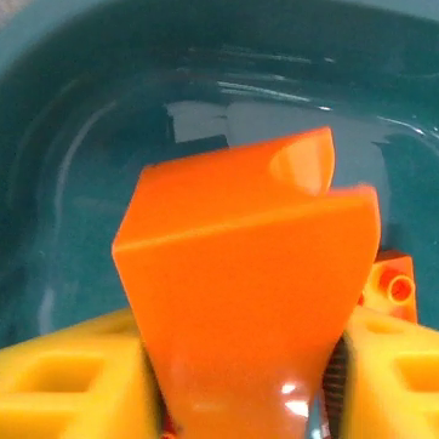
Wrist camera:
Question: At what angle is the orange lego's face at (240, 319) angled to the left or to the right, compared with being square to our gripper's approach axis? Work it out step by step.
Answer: Normal (right, down, forward): (0.05, 0.50, -0.86)
Fingers: (0.05, -0.56, 0.83)
Result: To the right by 6°.

